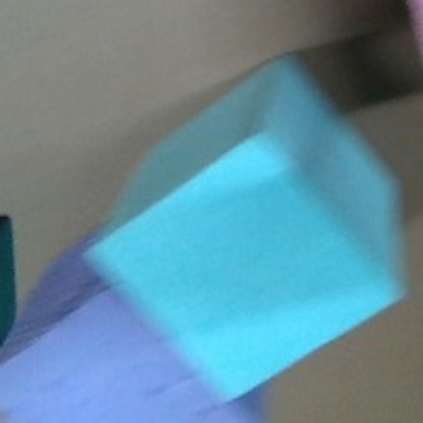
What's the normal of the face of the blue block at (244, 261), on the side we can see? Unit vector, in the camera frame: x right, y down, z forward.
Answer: [-0.18, 0.50, -0.85]
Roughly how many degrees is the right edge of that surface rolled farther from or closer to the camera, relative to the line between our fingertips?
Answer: Closer by 4 degrees.
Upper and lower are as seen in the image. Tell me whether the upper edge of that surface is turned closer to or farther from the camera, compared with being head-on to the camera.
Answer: Closer.
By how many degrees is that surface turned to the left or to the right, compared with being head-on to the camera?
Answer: Left by 10 degrees.
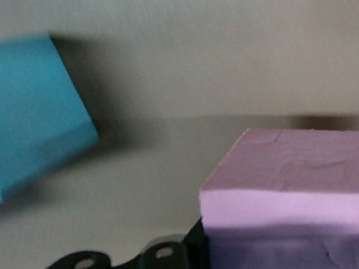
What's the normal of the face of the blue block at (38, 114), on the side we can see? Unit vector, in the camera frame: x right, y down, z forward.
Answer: [0.83, -0.26, -0.49]
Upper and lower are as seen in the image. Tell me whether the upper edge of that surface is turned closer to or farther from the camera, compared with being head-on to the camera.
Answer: Farther.
